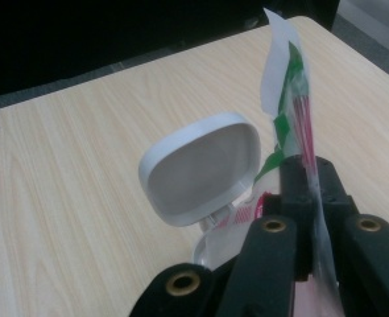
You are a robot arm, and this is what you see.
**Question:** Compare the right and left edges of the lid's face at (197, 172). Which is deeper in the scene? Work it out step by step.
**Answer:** Normal (right, down, forward): (0.49, 0.63, -0.60)
Result: the right edge

